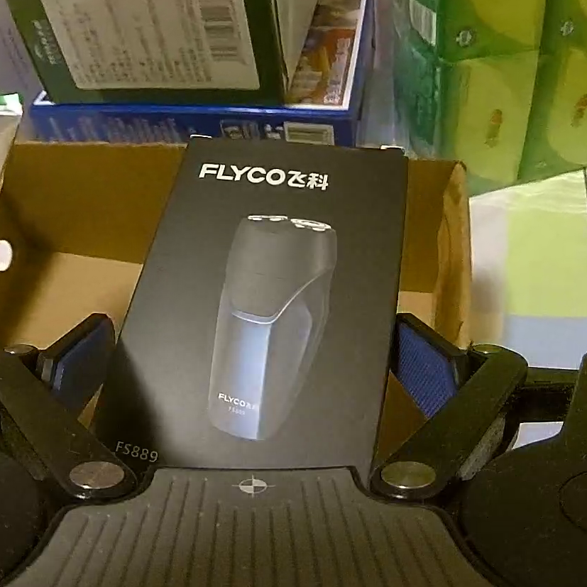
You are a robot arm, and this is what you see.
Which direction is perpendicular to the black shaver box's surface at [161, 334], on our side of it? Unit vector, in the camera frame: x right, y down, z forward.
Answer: (-0.09, -0.37, -0.93)
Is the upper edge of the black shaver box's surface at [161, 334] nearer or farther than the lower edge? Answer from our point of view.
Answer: Farther.
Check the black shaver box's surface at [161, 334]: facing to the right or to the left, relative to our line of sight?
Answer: Left.
